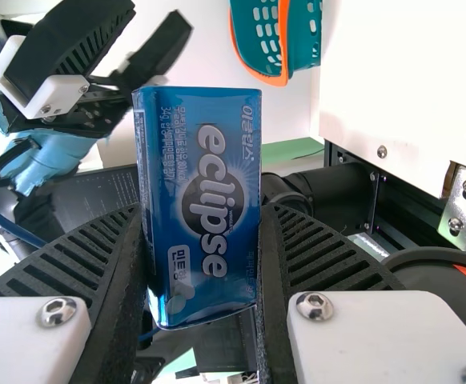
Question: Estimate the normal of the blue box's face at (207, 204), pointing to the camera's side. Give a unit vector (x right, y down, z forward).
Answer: [0.36, 0.16, -0.92]

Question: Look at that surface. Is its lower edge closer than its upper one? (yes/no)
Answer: no

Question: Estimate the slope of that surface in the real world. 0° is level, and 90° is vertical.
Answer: 81°

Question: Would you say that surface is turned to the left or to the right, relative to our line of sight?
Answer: right

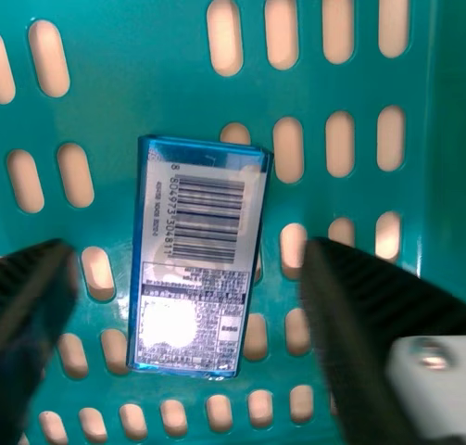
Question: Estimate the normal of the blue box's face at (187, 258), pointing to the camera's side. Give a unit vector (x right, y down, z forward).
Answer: [0.07, 0.29, -0.95]

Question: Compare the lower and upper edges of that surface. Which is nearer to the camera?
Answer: upper

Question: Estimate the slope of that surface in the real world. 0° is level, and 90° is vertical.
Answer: 2°

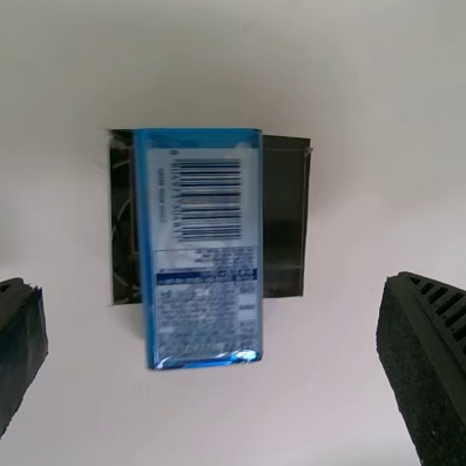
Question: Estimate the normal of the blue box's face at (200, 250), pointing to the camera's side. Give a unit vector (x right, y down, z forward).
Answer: [0.15, 0.14, -0.98]

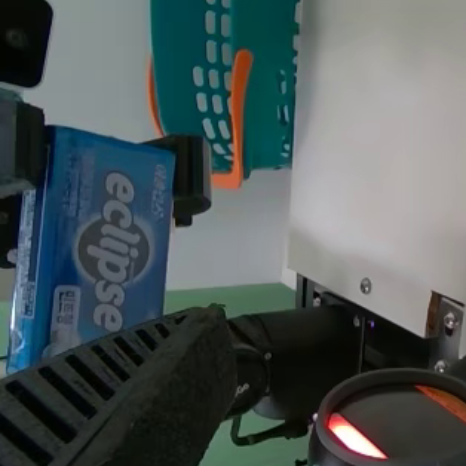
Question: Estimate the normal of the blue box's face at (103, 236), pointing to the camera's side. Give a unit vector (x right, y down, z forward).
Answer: [0.53, -0.03, -0.85]

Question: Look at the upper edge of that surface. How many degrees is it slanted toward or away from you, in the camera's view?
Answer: 2° away

